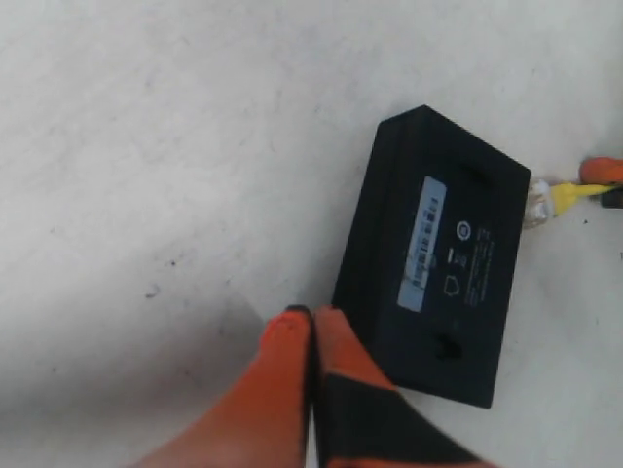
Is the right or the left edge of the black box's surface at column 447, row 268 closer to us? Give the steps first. Normal (right, down, forward): (0.49, -0.03, -0.87)
Result: Left
